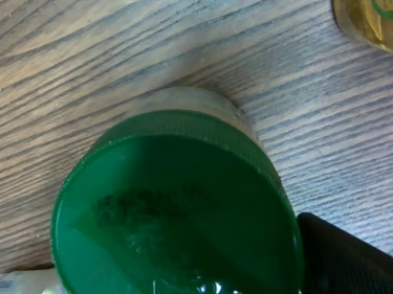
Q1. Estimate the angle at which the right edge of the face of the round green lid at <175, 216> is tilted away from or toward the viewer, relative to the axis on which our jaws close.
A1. Toward by 11°.

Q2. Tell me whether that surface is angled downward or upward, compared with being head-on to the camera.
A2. Down.

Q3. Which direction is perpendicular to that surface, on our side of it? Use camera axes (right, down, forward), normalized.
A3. (0.00, 0.25, -0.97)

